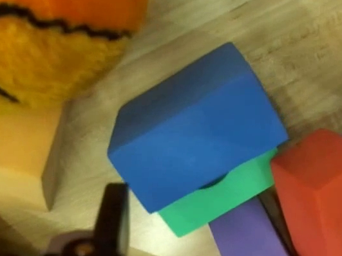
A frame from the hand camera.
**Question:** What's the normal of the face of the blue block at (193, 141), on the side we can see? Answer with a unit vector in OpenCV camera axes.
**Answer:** (-0.02, 0.32, -0.95)

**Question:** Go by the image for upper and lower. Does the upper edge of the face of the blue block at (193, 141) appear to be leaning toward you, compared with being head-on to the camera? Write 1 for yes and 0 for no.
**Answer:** 1

